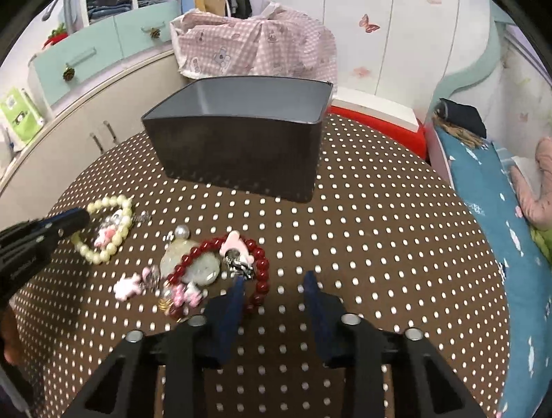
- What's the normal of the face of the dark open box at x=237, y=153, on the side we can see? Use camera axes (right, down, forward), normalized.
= (-0.29, 0.76, -0.58)
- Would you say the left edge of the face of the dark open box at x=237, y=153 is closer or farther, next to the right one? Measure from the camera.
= farther
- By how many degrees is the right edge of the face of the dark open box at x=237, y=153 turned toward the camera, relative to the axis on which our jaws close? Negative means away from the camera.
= 18
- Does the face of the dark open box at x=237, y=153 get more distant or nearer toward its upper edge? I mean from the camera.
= nearer
